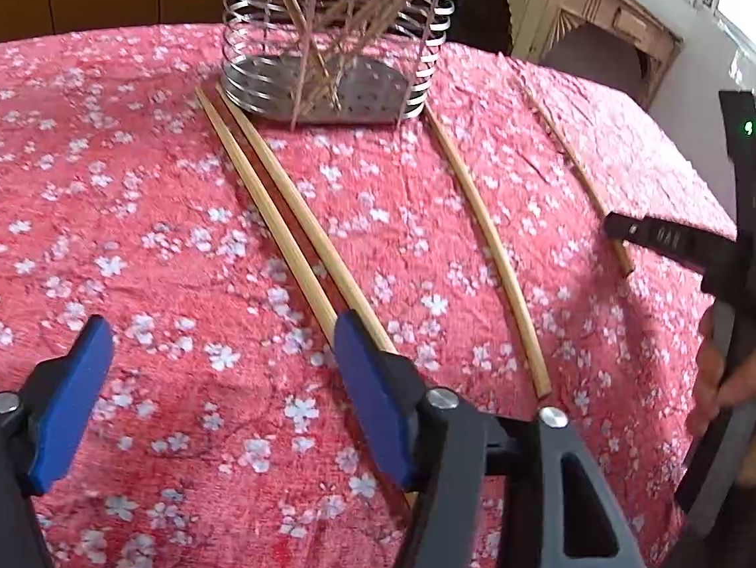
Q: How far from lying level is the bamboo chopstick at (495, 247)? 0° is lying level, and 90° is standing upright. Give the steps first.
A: Ends: lower (545, 397); upper (423, 105)
Axis, upper to lower (right, down, forward): [0.18, 0.83, -0.53]
Up: [0.34, -0.55, -0.76]
Result: 0°
